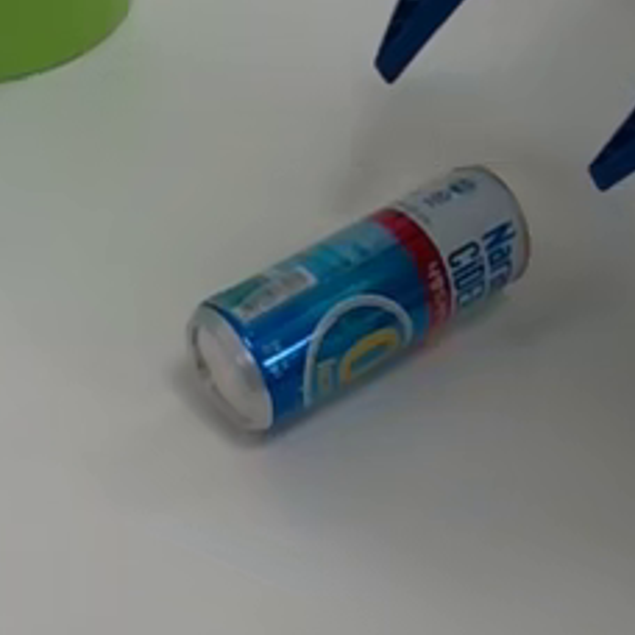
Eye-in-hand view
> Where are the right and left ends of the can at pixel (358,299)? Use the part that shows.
(517,204) and (206,390)
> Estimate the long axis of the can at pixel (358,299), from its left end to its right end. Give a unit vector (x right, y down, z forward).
x=0.79, y=-0.46, z=0.41
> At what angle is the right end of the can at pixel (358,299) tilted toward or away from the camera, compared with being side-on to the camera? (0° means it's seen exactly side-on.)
away by 27 deg
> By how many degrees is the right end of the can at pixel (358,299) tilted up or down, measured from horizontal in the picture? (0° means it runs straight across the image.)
up by 31 deg
